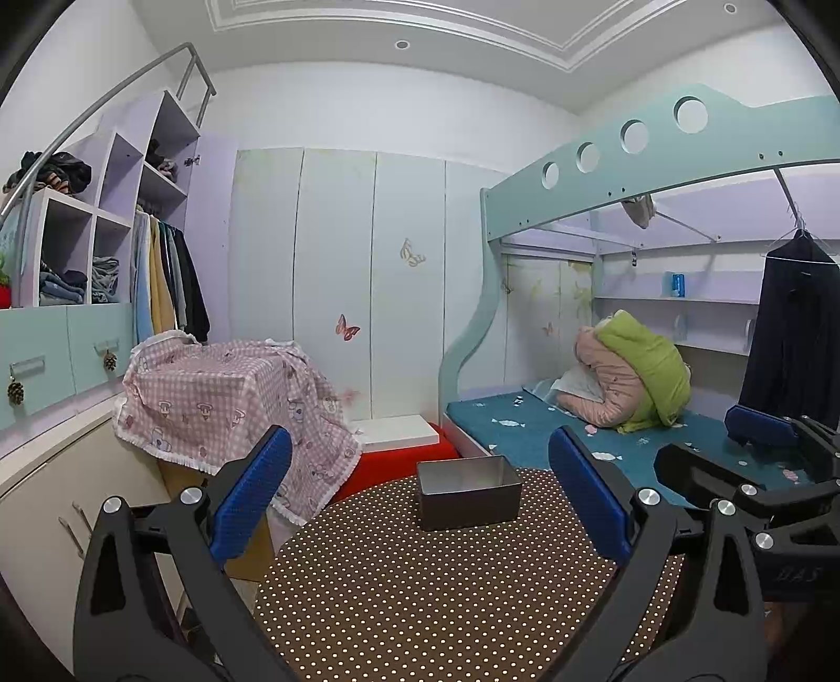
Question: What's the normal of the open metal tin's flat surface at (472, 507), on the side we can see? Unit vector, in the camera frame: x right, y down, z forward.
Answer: x=0.09, y=0.13, z=-0.99

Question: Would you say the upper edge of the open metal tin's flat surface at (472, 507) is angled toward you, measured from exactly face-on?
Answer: Yes.

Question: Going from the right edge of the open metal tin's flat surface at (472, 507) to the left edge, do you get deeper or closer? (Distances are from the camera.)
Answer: Closer.

